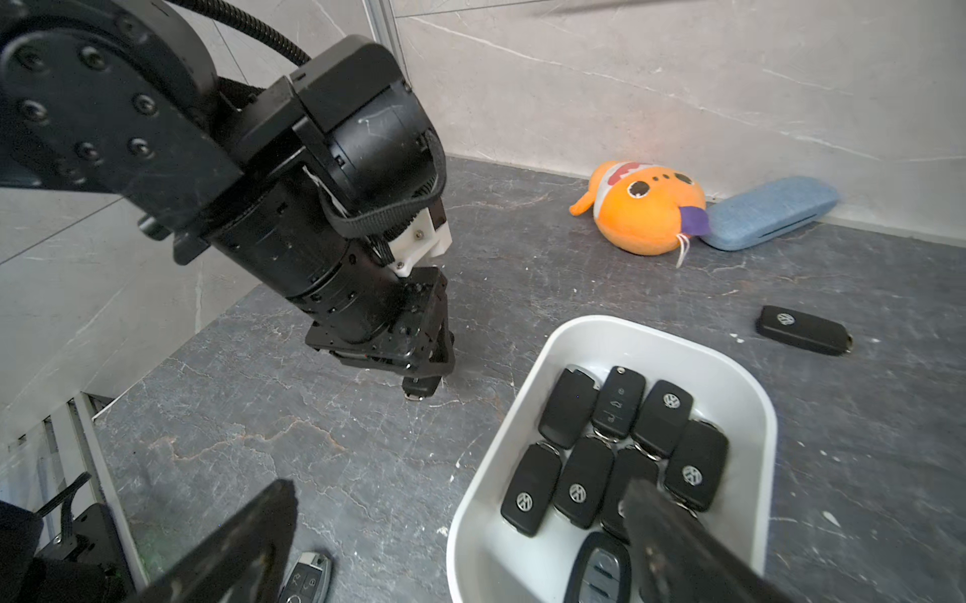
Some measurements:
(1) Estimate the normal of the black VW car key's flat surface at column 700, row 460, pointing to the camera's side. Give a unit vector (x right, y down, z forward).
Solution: x=-0.13, y=-0.65, z=-0.75
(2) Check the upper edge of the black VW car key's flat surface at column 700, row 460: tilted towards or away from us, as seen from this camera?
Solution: Away
